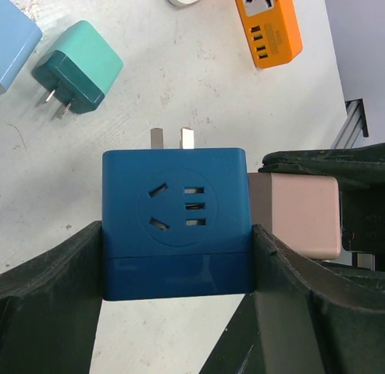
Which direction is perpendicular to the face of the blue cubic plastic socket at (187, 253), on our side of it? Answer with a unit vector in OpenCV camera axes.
(0.09, -0.20, -0.98)

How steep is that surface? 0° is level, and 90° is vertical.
45 degrees

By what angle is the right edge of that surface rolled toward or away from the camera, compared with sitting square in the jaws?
5 degrees away from the camera

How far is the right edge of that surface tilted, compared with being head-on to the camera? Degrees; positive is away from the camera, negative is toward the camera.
4

